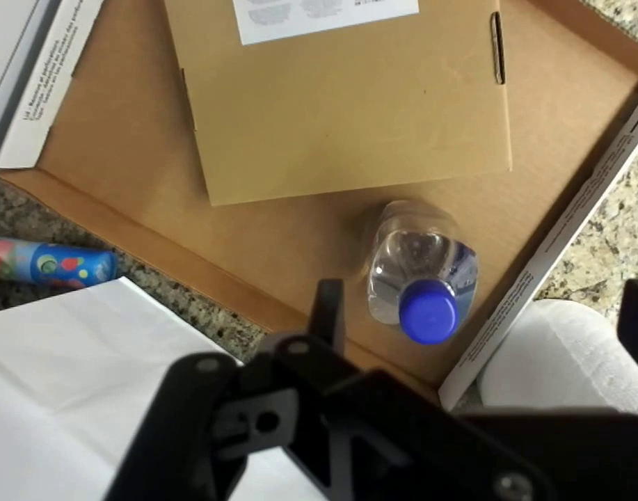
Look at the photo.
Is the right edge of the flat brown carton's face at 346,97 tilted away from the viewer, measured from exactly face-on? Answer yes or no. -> No.
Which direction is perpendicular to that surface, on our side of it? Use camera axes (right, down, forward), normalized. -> [-0.30, 0.26, -0.92]
